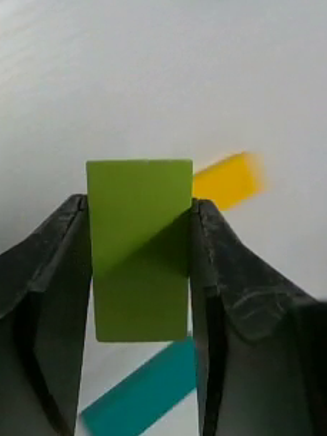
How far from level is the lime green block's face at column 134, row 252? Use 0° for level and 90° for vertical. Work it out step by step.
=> Normal (right, down, forward): (0.04, 0.41, -0.91)
Up: (0.44, 0.12, -0.89)
Result: 29°
